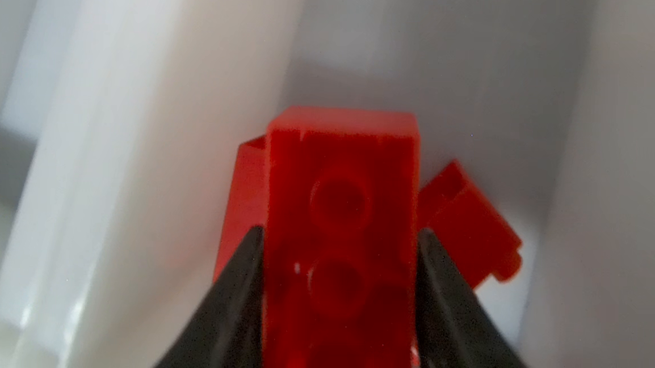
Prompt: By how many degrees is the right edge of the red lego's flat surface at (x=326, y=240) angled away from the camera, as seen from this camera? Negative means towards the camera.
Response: -7

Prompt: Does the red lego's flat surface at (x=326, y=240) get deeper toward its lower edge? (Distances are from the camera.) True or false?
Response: true

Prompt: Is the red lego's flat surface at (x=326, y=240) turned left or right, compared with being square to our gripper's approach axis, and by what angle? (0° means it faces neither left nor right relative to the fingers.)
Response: left by 5 degrees

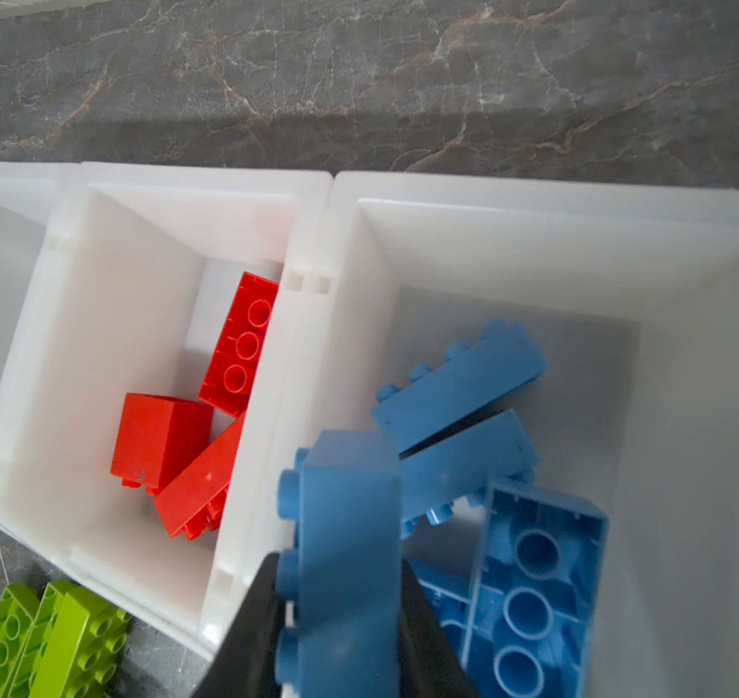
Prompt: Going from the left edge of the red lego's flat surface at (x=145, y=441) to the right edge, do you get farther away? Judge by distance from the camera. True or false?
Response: false

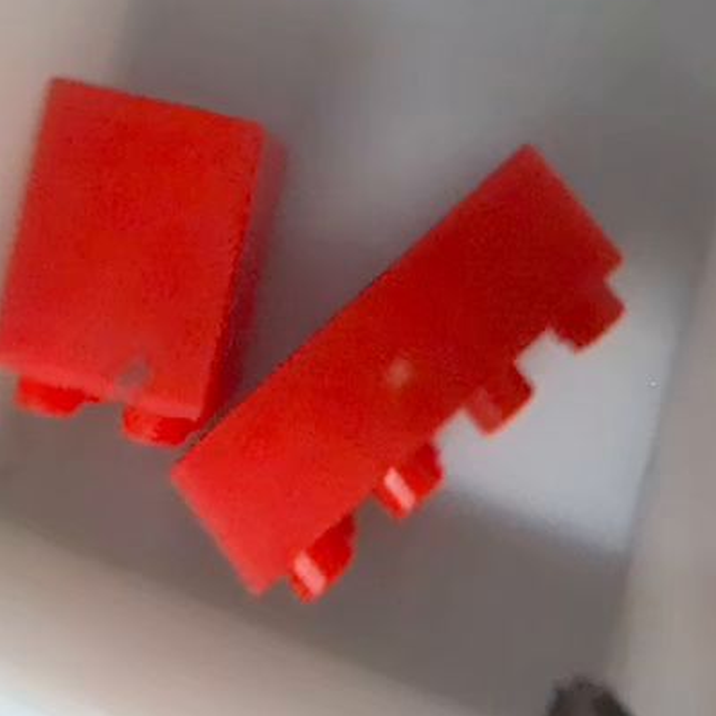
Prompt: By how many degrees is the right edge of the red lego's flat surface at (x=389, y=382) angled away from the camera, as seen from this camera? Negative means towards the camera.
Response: -1

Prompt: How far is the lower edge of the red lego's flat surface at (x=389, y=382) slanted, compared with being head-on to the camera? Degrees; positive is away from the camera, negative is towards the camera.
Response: 6

